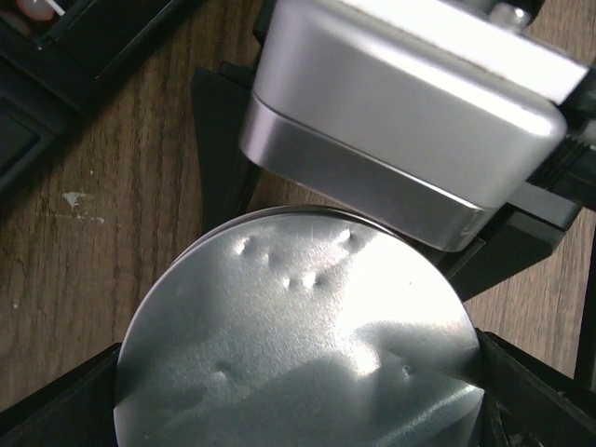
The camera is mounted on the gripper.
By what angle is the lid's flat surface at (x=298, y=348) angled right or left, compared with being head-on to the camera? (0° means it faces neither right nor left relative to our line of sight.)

Right by 1 degree.

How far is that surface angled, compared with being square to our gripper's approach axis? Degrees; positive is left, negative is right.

-2

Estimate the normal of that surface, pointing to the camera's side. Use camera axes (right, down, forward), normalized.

(0.01, 0.00, -1.00)

